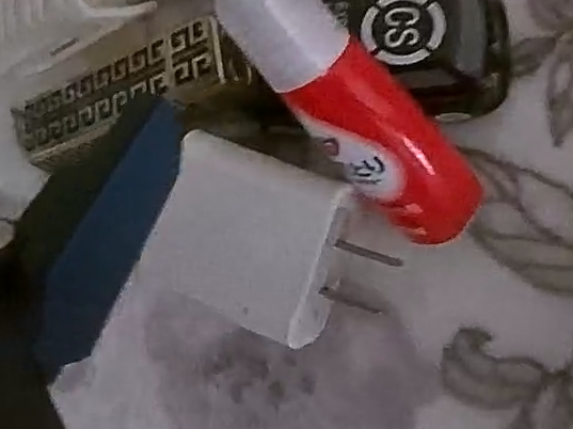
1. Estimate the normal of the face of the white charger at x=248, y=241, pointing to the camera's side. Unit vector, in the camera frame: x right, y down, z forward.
(-0.31, -0.02, -0.95)
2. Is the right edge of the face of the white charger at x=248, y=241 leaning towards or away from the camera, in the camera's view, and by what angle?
Towards by 22°.
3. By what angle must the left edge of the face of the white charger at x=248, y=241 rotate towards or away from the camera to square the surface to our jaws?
Turn it towards the camera by 9°.
